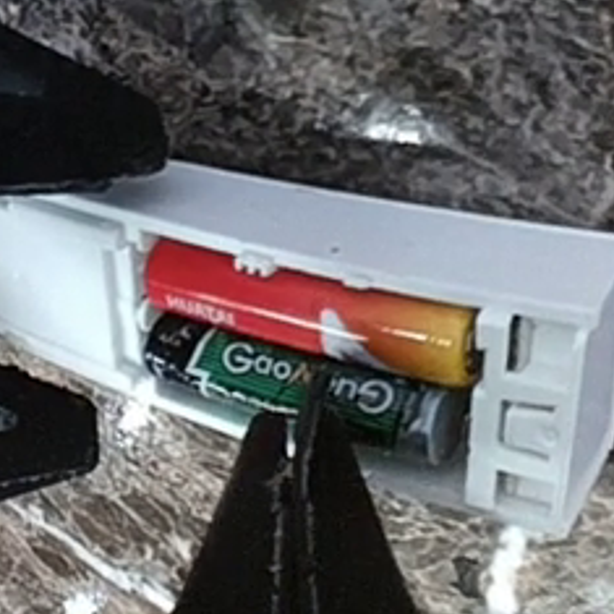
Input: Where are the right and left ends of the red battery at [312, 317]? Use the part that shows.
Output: [482, 353] and [144, 273]
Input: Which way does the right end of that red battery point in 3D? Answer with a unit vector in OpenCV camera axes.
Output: x=0.86, y=0.21, z=-0.46
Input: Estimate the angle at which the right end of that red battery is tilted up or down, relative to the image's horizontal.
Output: 13° down
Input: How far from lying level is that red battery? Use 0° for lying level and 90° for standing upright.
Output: 2°
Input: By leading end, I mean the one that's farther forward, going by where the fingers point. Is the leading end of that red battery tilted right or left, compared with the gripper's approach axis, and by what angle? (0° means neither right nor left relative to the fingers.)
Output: 61° left
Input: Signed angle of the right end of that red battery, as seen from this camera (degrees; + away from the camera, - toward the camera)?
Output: -28
